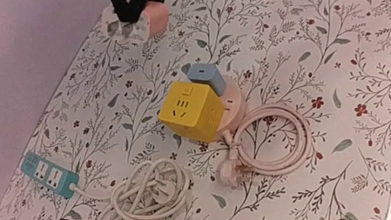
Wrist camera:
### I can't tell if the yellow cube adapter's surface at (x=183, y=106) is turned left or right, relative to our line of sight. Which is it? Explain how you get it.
Normal (right, down, forward): [-0.41, -0.41, -0.82]
Result: Left.

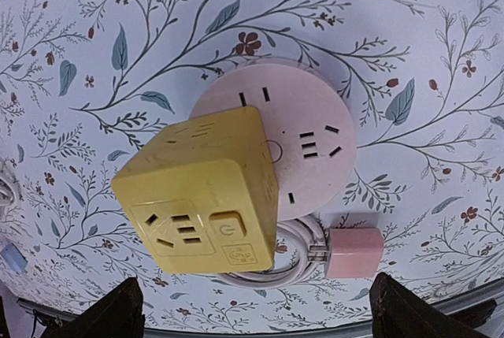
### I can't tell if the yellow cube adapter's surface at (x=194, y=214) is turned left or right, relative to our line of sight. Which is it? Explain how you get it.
Normal (right, down, forward): [-0.12, 0.49, -0.86]
Result: Left.

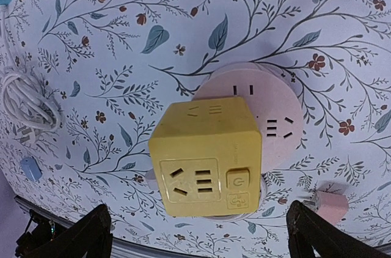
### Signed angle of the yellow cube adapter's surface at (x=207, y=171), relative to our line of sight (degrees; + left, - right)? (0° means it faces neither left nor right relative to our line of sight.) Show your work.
Normal (right, down, forward): [-0.08, 0.38, -0.92]
Result: 2

